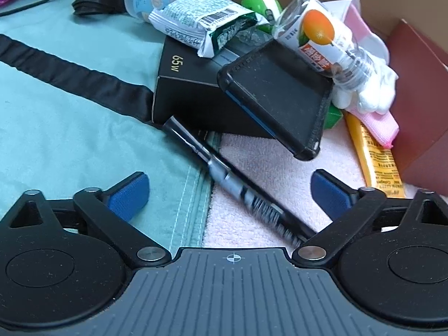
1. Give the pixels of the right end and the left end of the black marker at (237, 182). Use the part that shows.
(307, 243) and (168, 119)
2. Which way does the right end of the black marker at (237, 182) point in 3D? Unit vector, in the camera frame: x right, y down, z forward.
[0.72, 0.66, -0.22]
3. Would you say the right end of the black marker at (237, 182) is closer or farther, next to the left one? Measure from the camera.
closer
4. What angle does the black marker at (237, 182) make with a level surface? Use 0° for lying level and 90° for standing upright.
1°
